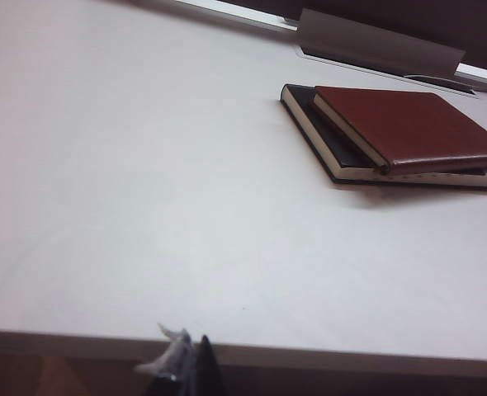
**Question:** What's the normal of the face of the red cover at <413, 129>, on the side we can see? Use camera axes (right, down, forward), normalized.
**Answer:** [0.26, -0.73, -0.63]

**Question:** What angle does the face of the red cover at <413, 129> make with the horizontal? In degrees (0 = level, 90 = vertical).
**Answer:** 1°

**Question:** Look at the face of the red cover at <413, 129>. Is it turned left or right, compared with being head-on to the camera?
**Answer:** right

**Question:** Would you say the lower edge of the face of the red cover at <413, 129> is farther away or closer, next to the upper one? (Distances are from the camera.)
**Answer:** closer

